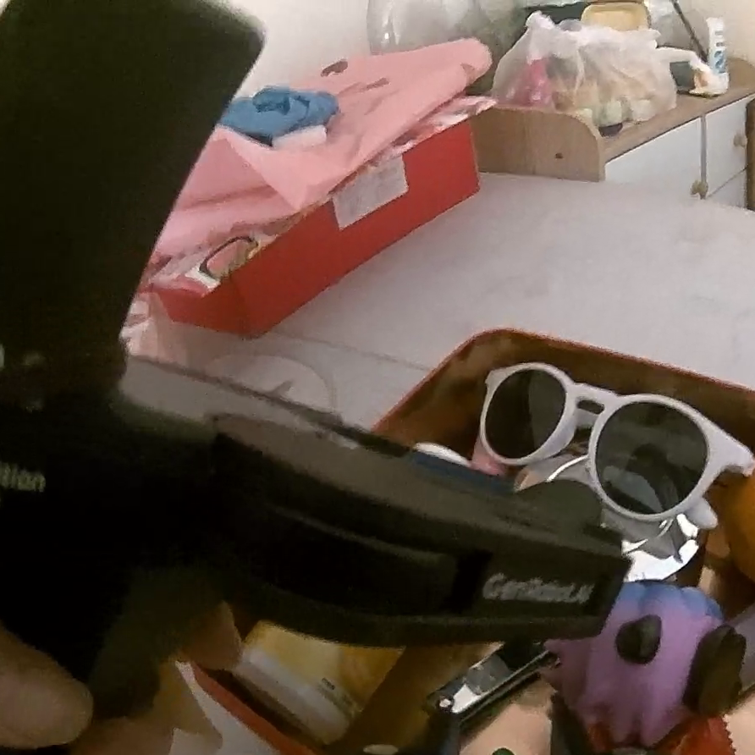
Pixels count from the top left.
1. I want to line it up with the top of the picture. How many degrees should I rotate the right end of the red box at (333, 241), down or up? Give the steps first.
Ends: right (483, 149); left (194, 348)
Result: turn it 35 degrees down
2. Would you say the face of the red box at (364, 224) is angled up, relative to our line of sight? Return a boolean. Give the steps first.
Normal (right, down, forward): x=0.72, y=0.27, z=-0.64
Result: false
